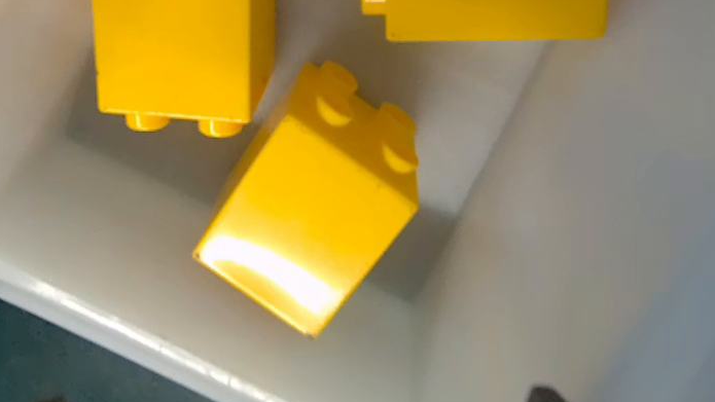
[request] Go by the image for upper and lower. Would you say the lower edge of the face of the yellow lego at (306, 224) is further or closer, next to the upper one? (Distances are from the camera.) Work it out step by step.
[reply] Normal (right, down, forward): [-0.04, 0.45, -0.89]
Result: Further
